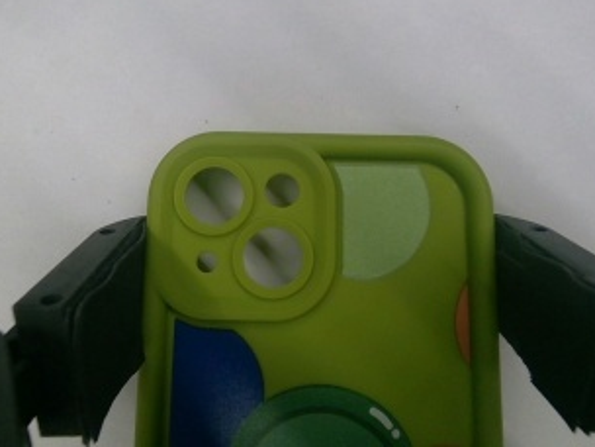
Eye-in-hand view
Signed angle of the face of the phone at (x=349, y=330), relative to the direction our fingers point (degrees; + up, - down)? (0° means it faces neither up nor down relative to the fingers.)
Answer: 25
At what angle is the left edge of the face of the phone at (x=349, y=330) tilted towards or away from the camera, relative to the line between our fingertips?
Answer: 0°.
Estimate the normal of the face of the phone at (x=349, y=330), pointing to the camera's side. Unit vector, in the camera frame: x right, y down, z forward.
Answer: (0.04, -0.10, -0.99)
